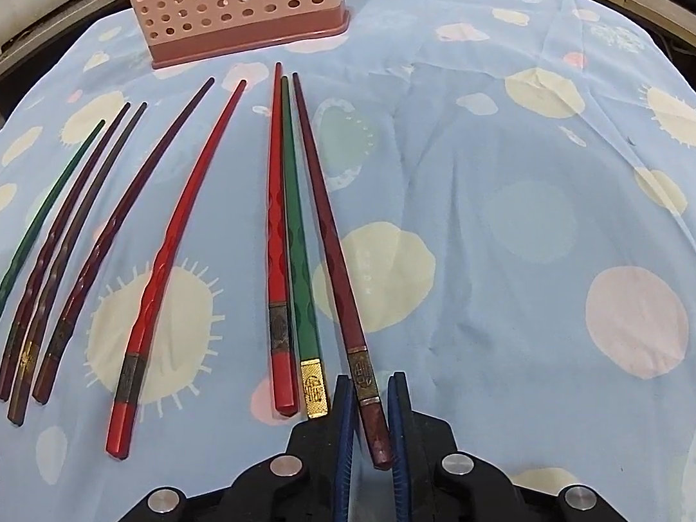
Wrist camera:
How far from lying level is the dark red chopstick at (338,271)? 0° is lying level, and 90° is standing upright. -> 1 degree
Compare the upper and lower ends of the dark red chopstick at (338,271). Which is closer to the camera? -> lower
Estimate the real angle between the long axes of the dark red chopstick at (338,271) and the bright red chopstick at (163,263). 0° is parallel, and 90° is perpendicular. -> 14 degrees
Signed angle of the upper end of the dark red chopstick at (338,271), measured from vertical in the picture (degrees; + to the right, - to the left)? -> -13
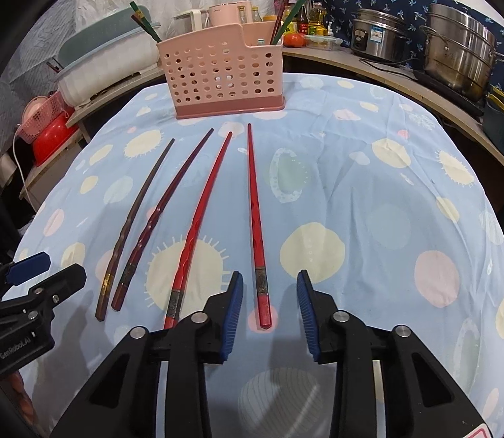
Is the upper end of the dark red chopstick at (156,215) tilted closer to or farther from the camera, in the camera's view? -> farther
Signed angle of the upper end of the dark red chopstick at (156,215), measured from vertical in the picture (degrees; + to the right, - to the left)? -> 28
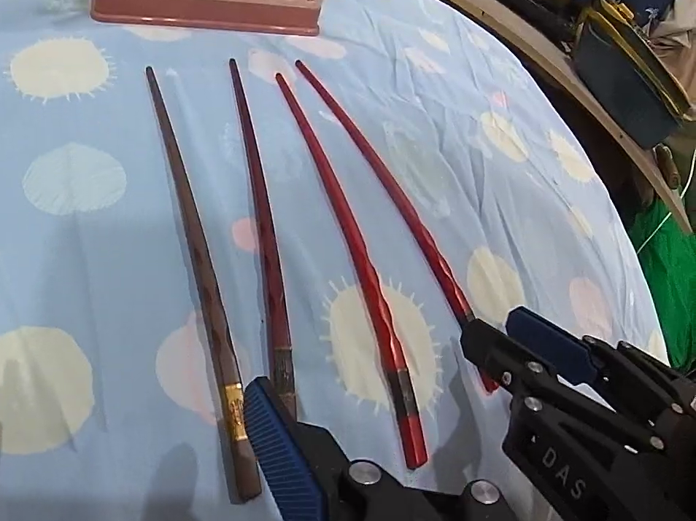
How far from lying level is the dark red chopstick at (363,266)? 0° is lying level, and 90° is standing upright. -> 0 degrees
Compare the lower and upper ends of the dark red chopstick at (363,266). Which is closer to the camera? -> lower
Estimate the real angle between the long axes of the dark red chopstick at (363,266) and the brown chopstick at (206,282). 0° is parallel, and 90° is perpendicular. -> 4 degrees
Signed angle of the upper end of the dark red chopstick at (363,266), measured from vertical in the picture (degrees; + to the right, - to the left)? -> -20
